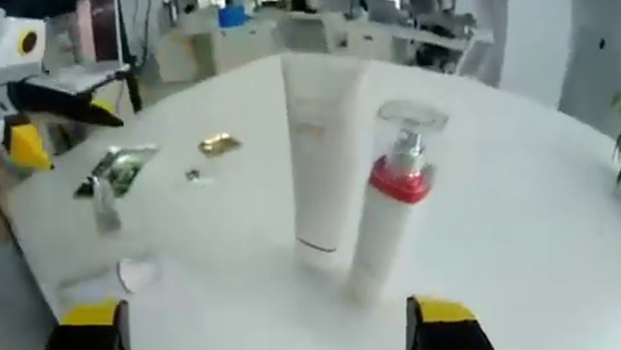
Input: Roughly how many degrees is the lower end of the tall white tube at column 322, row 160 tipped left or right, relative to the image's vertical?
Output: 3° left
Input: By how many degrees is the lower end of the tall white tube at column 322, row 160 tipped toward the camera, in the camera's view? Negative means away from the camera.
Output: -33
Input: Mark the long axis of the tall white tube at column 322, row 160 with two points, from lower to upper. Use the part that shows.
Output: column 315, row 266 and column 325, row 53
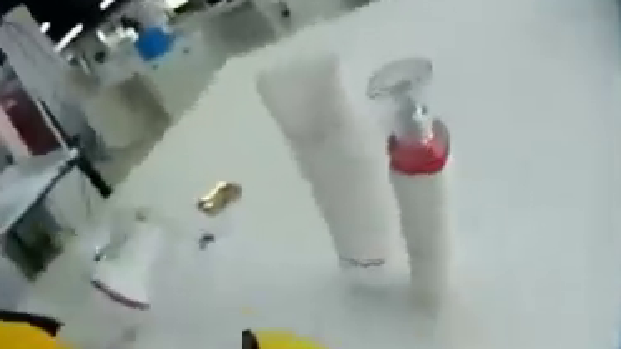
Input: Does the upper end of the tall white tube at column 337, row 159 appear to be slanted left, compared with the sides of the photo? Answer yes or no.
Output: yes
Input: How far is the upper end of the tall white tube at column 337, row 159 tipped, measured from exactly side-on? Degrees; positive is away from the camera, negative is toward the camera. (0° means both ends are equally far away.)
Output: -29
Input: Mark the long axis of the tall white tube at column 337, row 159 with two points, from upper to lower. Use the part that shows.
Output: column 284, row 58 and column 376, row 267
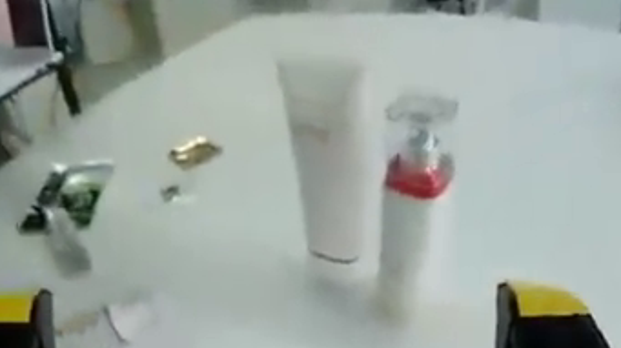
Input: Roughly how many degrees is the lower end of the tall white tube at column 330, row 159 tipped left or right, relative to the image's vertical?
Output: 4° right
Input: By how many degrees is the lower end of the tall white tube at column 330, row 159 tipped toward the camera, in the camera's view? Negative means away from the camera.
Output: -32
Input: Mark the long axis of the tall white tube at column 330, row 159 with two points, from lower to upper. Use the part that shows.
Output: column 336, row 262 and column 321, row 56
